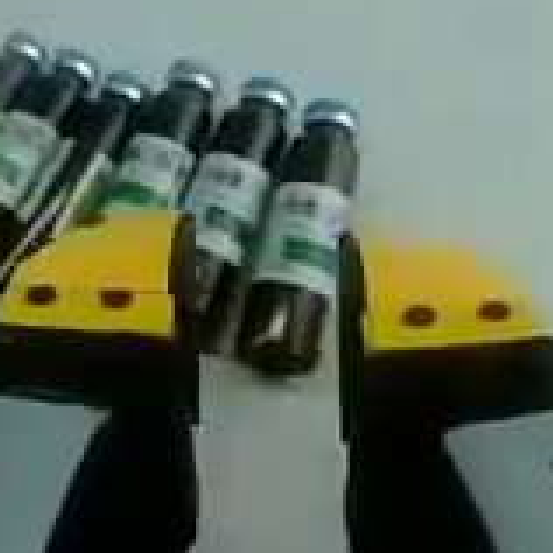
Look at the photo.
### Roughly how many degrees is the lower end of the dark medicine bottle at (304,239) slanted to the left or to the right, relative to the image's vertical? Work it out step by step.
Ends: lower (269,374); upper (336,101)
Result: to the left by 14 degrees

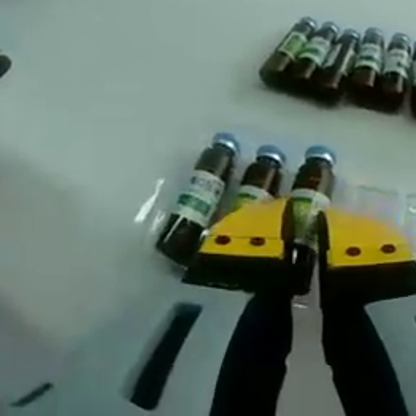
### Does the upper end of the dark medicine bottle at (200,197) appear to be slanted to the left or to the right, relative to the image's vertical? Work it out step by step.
Ends: upper (230,133); lower (171,260)
Result: to the right

